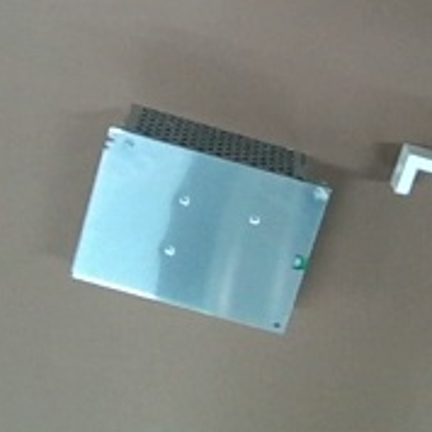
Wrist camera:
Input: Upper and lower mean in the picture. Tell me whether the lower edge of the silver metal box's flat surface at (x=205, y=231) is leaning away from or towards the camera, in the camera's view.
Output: Away.
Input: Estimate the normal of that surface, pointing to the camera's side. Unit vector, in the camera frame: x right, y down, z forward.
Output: (-0.08, 0.47, -0.88)
